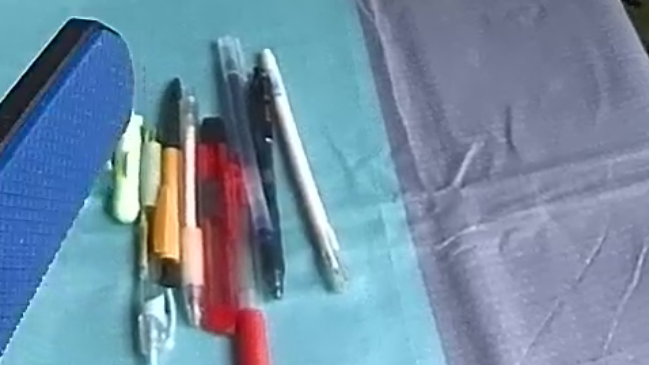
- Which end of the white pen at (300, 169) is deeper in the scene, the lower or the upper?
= Upper
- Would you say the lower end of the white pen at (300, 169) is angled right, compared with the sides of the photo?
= Yes
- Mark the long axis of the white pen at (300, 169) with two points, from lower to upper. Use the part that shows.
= (340, 287) and (264, 49)
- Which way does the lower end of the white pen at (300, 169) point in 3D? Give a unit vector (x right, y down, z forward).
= (0.25, 0.80, -0.55)
